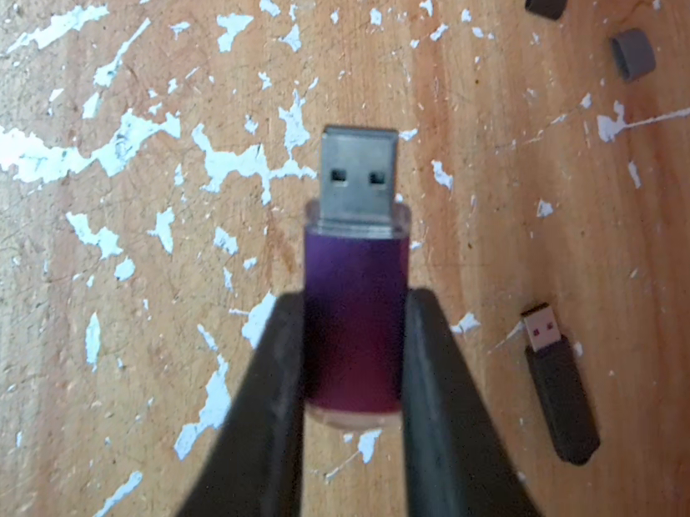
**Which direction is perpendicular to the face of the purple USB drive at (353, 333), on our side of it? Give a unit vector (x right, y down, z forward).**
x=-0.01, y=0.35, z=-0.94

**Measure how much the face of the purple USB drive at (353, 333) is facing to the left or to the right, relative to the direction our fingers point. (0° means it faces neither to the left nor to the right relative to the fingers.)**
1° to the right

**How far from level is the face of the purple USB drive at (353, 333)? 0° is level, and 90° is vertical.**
12°

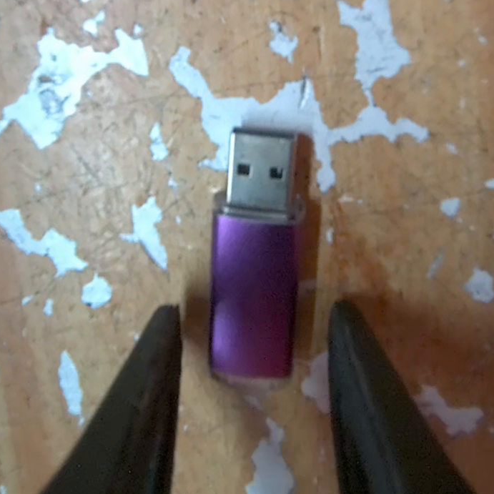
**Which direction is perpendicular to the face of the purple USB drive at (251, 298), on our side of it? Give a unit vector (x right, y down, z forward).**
x=-0.10, y=0.51, z=-0.85

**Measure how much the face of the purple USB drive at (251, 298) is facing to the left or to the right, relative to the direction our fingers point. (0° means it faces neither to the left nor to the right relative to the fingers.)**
5° to the left

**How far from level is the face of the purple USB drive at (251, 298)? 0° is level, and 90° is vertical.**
1°

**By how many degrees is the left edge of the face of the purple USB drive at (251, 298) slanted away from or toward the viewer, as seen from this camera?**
7° away from the viewer

